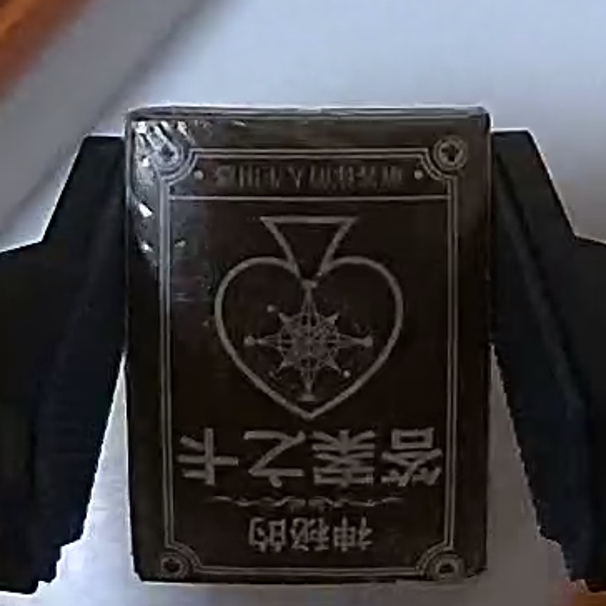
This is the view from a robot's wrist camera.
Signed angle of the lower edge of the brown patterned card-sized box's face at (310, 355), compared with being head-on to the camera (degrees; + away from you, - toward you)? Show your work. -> Normal (right, down, forward): [-0.03, 0.02, -1.00]
Result: 4
